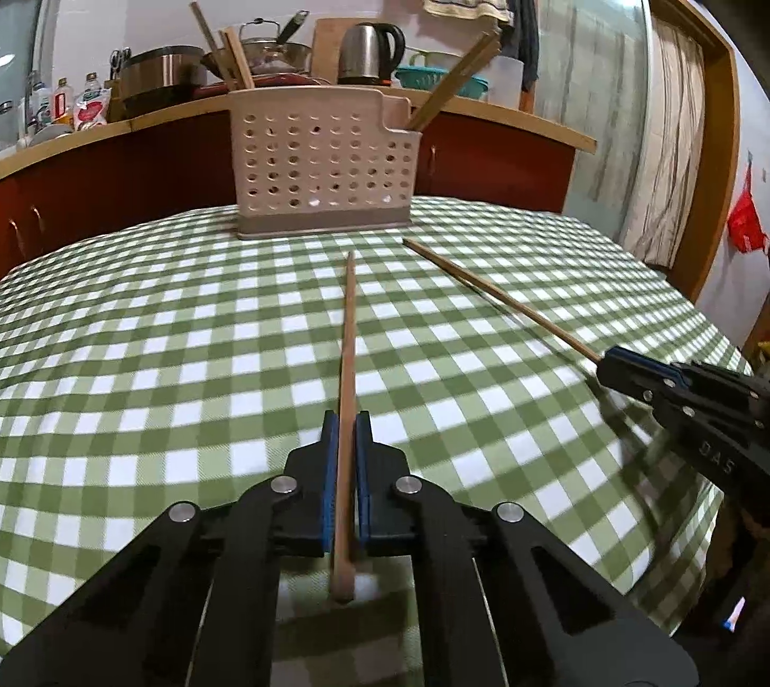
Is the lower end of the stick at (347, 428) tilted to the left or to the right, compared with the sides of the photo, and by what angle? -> 1° left.
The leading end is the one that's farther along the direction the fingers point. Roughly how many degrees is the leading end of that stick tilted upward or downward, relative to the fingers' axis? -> 22° up.
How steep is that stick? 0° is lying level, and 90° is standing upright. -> 2°.
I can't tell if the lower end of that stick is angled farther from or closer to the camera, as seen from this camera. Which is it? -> Closer.
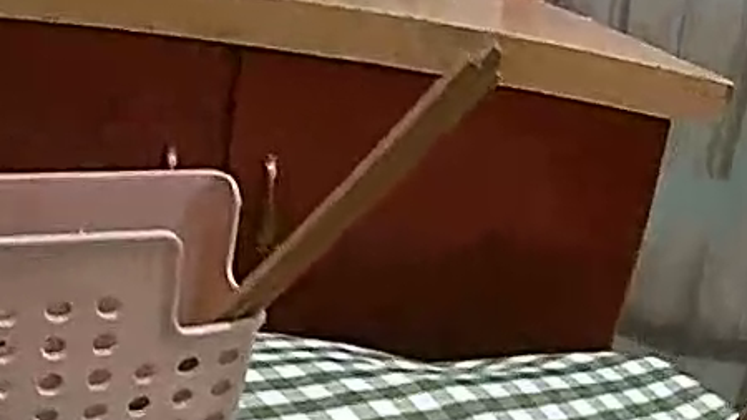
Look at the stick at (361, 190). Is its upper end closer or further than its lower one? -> Closer.
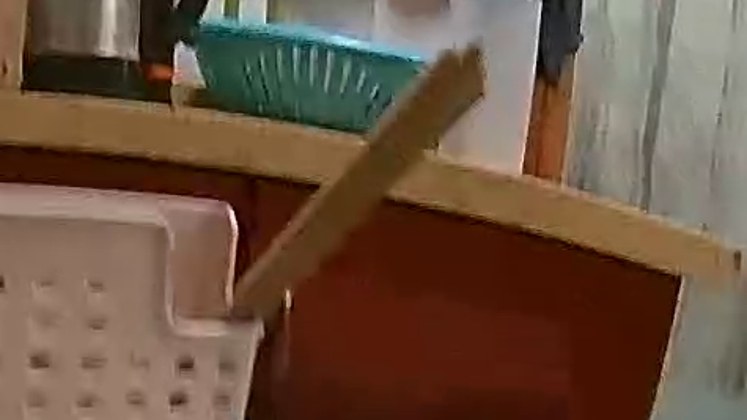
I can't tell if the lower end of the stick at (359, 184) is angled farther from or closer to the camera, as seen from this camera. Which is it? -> Farther.
